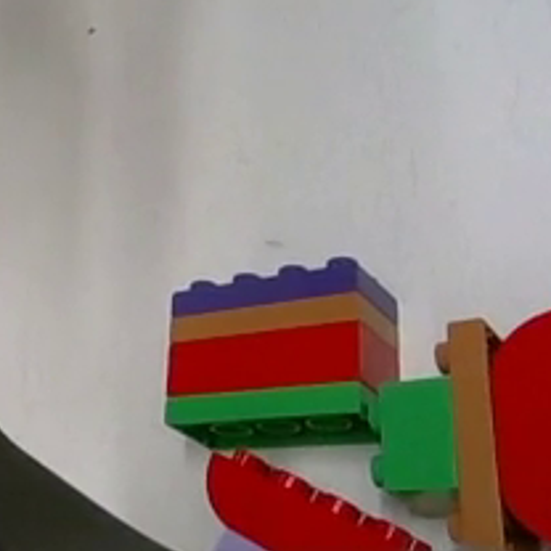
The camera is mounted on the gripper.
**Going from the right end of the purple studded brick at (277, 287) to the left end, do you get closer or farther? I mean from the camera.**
Farther.

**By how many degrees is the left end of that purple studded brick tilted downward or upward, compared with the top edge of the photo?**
8 deg down.

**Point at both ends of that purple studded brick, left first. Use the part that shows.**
(171, 303) and (391, 270)

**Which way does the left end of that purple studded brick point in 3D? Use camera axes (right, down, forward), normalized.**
x=-0.91, y=0.16, z=0.39

